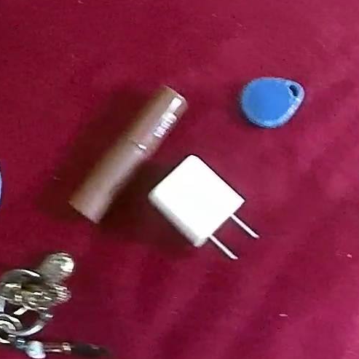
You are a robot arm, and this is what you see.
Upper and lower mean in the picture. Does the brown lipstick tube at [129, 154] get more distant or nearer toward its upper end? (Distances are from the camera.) More distant
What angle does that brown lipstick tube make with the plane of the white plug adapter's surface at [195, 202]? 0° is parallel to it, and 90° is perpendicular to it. 7°
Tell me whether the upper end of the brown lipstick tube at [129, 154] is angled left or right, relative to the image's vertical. Right
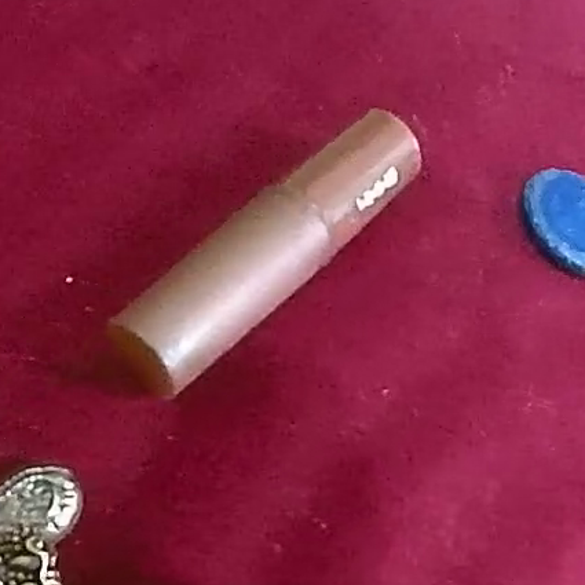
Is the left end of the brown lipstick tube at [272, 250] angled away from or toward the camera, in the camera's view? Toward
